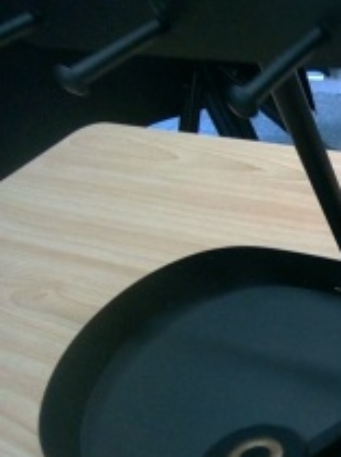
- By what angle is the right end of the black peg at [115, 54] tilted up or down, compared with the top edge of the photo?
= up by 32°
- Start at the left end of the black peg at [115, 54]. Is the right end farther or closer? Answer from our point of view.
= farther
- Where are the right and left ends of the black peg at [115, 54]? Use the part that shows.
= [164, 23] and [62, 86]
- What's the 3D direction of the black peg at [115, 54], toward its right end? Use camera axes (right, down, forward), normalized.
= [0.57, -0.70, 0.44]
